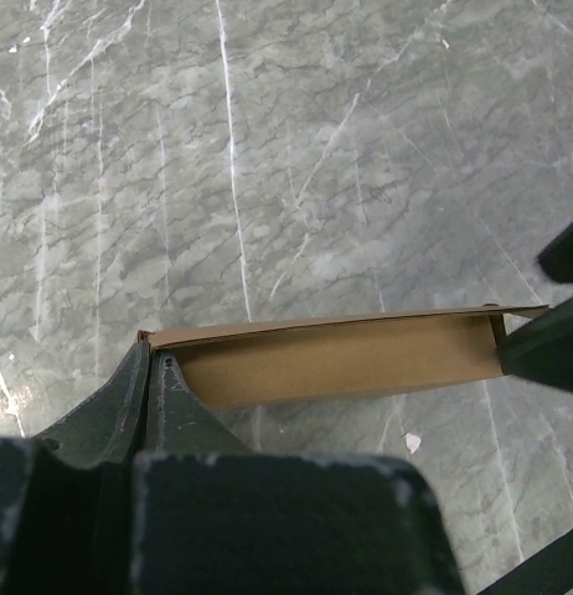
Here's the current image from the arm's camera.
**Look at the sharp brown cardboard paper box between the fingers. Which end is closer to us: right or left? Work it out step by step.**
Ends: right 552,344; left 141,368
Axis, left to right (right, down, forward): x=0.91, y=-0.02, z=0.42
Result: the left end

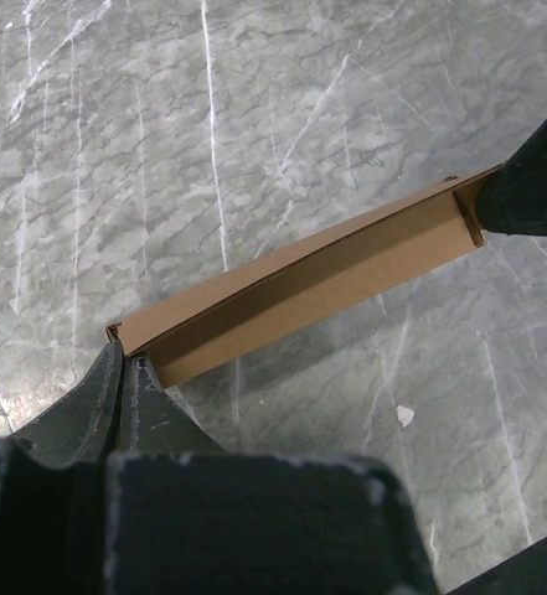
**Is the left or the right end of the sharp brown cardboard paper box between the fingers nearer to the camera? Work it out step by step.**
Ends: left 123,367; right 509,190
Axis, right to left (right, down, forward): x=-0.84, y=0.40, z=-0.36
Result: the left end

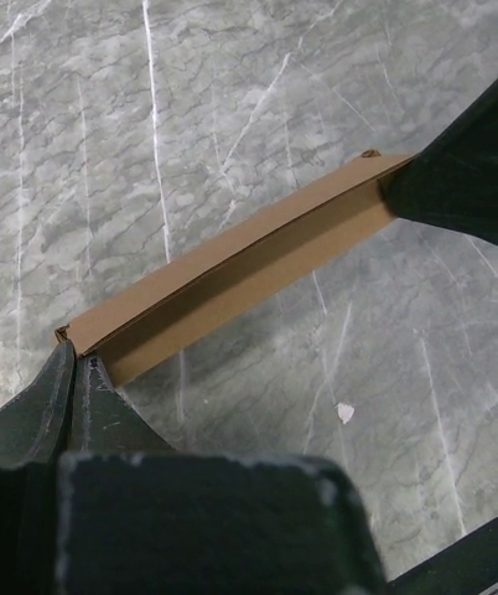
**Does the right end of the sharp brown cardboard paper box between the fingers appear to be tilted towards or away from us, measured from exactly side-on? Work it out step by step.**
Ends: right 415,165; left 77,370
Axis, left to right (right, down, forward): x=0.78, y=-0.50, z=0.39
Result: away from us

